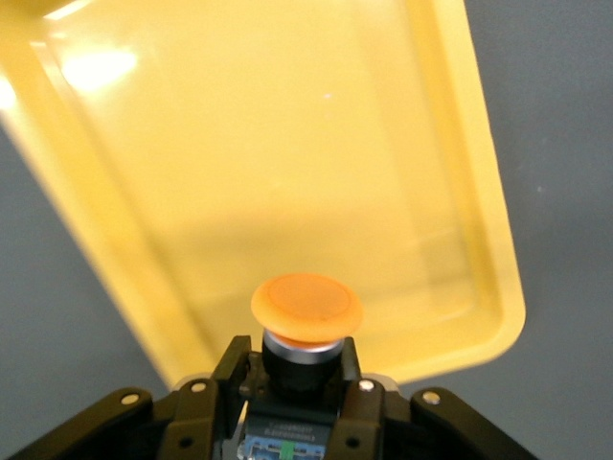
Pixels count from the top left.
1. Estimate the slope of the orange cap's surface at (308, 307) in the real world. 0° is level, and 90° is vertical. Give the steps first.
Normal (right, down, forward): [0.09, -0.91, -0.42]
Up: [-0.06, 0.37, -0.93]
Result: 87 degrees
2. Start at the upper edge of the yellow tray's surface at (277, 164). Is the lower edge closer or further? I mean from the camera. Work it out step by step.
Normal (right, down, forward): [-0.06, 0.35, -0.93]
Result: further
